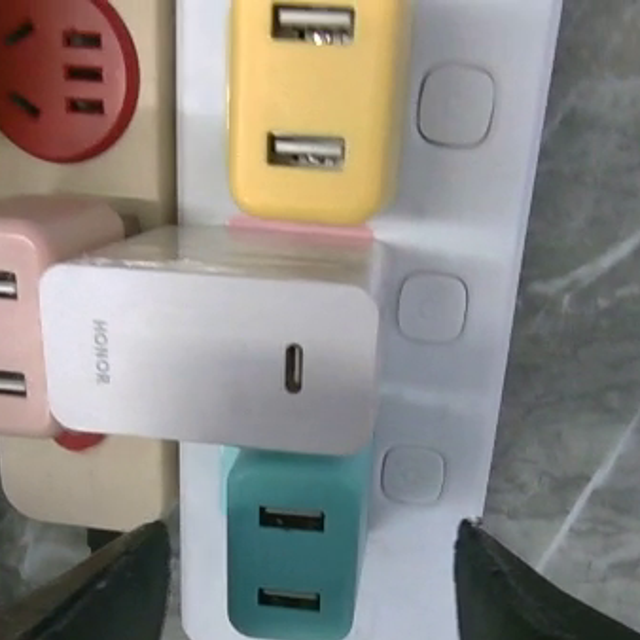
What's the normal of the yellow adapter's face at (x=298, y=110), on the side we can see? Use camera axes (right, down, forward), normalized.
x=-0.07, y=0.18, z=-0.98

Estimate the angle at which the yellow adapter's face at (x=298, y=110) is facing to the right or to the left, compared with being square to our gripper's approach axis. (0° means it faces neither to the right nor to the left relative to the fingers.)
To the left by 2°.

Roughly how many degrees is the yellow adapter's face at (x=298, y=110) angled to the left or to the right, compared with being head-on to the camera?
To the left by 5°.

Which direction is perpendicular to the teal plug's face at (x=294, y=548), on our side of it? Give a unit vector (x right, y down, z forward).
x=-0.11, y=0.18, z=-0.98

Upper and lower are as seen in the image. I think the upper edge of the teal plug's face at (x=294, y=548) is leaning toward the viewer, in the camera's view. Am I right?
Yep.

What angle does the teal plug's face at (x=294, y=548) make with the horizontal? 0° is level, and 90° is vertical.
2°.

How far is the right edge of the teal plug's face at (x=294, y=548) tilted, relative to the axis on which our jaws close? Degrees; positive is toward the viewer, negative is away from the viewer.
5

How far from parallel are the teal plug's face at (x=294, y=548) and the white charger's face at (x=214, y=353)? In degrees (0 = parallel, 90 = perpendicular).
1°.

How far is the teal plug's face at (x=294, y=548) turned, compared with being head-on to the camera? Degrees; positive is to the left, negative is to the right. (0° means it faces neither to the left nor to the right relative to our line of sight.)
9

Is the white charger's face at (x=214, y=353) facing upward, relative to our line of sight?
Nope.

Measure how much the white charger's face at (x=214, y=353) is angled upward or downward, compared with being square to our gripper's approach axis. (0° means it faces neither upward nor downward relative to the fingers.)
Upward by 29°.

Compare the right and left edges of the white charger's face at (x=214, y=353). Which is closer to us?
The right edge.

